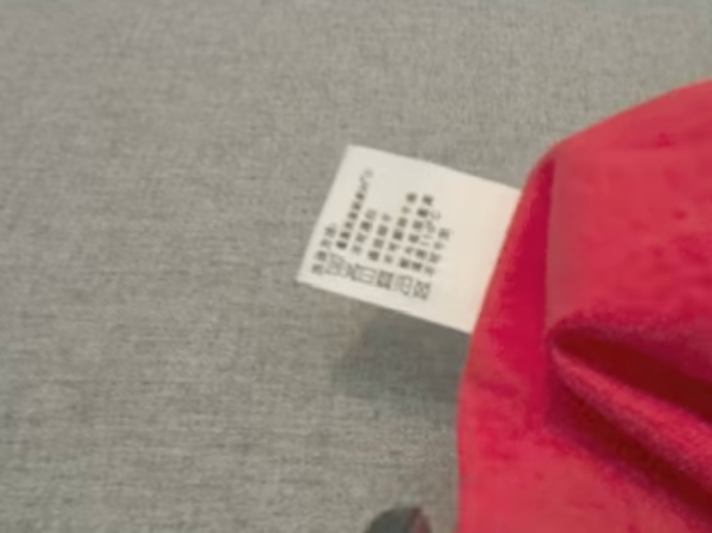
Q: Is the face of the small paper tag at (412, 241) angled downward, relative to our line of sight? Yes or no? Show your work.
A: Normal (right, down, forward): x=-0.25, y=-0.40, z=-0.88
Result: No
